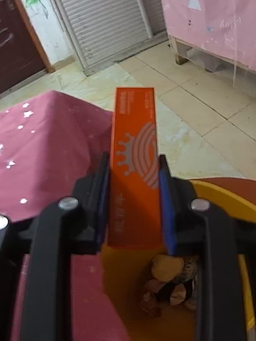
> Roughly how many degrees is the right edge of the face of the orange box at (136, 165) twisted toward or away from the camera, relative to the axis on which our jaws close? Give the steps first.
Normal (right, down, forward): x=-0.01, y=-0.37, z=-0.93
Line between the fingertips: x=1.00, y=0.00, z=-0.02
Result: 0 degrees
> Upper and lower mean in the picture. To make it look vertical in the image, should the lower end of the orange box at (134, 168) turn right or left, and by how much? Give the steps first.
Ends: lower (134, 248); upper (133, 87)
Result: 0 degrees
